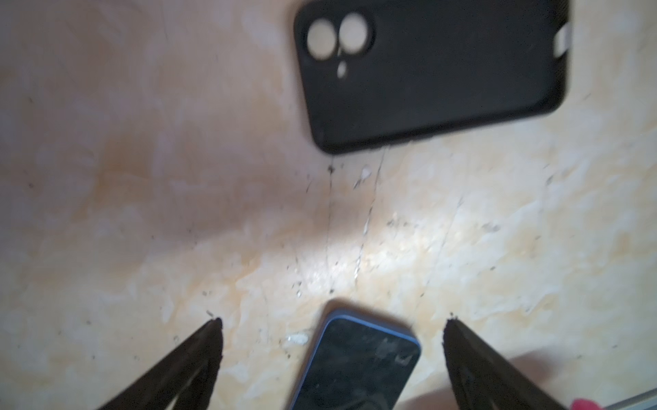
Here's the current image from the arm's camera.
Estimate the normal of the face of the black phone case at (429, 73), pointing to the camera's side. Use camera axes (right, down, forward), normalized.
(0.04, 0.24, -0.97)
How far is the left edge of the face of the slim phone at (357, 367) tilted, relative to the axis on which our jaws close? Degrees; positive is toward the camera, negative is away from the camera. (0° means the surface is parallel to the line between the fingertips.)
2
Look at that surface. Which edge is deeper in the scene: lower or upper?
The lower edge.
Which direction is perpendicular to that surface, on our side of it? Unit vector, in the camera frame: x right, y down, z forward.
(0.02, 0.22, -0.98)
